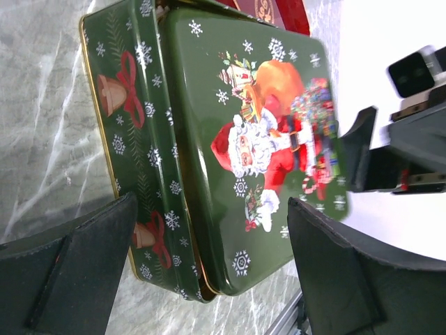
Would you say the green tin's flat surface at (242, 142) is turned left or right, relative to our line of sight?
Right
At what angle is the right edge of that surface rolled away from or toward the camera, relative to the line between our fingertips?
44° away from the camera
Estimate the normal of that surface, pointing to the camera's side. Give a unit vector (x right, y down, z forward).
[0.69, -0.06, -0.72]
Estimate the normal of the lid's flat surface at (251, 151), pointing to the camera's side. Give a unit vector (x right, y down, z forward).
[0.69, -0.06, -0.72]
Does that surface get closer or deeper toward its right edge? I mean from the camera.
Deeper
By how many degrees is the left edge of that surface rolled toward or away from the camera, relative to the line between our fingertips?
44° toward the camera
